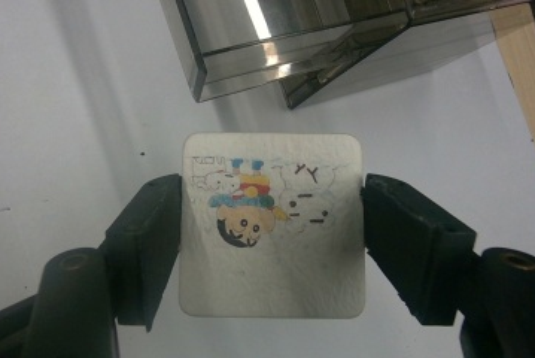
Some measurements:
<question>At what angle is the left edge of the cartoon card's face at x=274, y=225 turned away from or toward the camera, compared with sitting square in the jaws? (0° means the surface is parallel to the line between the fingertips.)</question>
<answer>1 degree away.</answer>
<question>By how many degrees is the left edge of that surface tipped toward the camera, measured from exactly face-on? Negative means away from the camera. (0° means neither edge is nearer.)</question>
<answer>5</answer>
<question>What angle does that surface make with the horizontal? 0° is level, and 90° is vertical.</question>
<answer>16 degrees.</answer>
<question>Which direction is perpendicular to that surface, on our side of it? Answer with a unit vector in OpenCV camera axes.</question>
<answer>(0.07, -0.10, -0.99)</answer>
